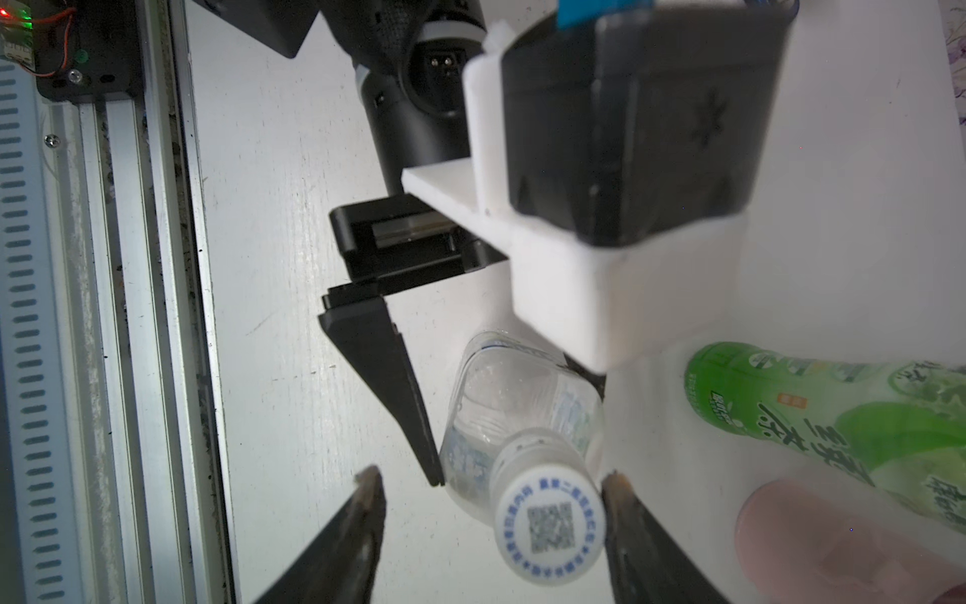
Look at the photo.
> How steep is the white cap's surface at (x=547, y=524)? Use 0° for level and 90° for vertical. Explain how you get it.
Normal (right, down, forward): [-0.01, 0.10, -1.00]
Up: [0.06, -0.04, -1.00]
Result: 9°
